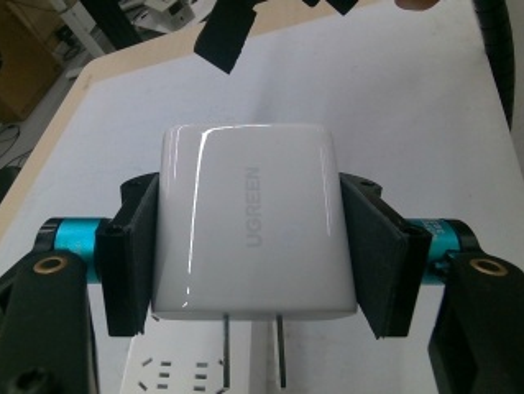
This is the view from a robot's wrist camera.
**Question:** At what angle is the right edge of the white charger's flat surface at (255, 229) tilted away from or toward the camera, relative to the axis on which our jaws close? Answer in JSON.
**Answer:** {"direction": "none", "degrees": 0}

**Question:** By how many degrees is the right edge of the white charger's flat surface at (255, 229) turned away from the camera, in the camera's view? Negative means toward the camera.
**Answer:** 6

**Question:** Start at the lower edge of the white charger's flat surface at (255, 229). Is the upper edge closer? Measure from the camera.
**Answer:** No

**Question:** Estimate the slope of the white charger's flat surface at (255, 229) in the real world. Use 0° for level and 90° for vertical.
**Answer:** 28°

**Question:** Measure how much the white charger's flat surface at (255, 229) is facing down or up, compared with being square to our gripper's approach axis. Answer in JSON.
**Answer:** {"direction": "up", "degrees": 42}

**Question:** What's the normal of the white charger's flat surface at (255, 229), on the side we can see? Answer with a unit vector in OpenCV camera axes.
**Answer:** (0.11, -0.41, -0.91)

